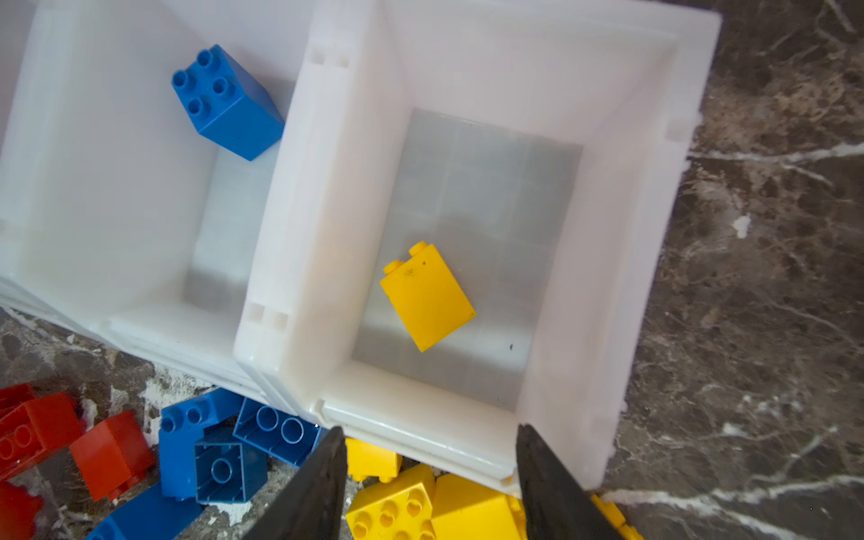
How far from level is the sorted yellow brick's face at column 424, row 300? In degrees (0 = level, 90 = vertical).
3 degrees
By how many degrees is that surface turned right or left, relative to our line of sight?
5 degrees left
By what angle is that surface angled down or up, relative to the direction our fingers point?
30 degrees up
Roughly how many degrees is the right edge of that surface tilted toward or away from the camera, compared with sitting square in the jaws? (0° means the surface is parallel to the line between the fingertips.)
4 degrees toward the camera
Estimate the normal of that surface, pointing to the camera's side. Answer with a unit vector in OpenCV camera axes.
(-0.06, -0.05, -1.00)
